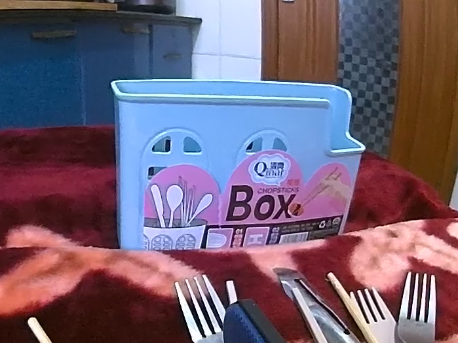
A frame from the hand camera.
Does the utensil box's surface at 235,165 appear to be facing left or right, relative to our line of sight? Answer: Right
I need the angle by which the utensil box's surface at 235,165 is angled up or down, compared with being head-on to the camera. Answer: Down by 21°
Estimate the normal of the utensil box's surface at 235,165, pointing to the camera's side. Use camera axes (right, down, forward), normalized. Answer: x=0.30, y=0.36, z=-0.88
